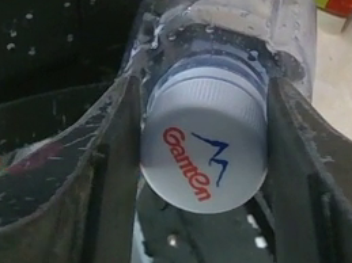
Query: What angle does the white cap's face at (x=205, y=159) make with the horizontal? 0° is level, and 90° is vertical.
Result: 61 degrees
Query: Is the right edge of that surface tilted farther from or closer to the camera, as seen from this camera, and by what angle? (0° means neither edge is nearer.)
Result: 8 degrees closer
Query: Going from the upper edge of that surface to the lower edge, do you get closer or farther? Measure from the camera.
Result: Farther
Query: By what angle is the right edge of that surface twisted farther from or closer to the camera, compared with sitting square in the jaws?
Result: 6 degrees closer
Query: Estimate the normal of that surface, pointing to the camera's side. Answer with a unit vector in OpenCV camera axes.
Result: [-0.16, 0.47, -0.87]
